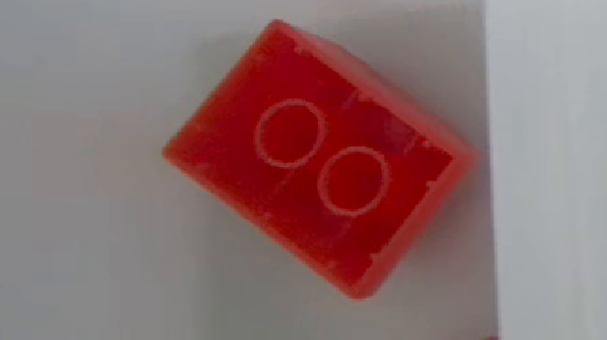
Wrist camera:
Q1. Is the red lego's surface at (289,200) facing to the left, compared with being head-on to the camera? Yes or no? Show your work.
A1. Normal (right, down, forward): x=-0.50, y=-0.13, z=-0.85
Result: yes

